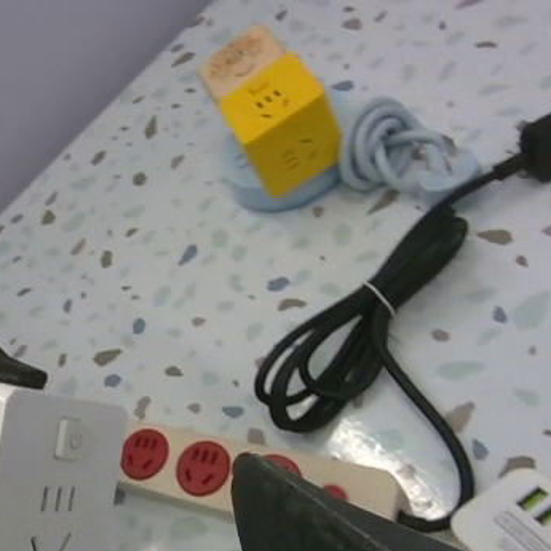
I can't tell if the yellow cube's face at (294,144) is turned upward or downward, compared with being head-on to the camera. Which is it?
Downward.
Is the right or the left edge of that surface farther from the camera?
The right edge.
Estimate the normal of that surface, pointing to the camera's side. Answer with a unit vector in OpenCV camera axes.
x=0.34, y=0.67, z=-0.66
